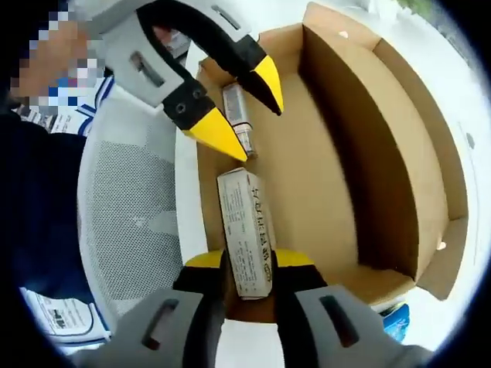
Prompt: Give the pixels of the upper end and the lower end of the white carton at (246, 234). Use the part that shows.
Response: (235, 168) and (258, 298)

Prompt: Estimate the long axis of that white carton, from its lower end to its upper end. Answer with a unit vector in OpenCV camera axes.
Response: [-0.16, -0.95, 0.25]

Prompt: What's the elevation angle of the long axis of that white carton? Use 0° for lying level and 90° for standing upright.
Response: 0 deg

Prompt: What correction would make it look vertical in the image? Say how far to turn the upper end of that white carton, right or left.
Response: Turn it 10 deg right

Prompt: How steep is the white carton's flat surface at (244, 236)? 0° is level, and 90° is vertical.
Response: 2 deg

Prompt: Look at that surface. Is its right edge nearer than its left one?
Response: Yes

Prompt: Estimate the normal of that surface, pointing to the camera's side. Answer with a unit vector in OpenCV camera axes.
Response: [-0.36, -0.15, -0.92]

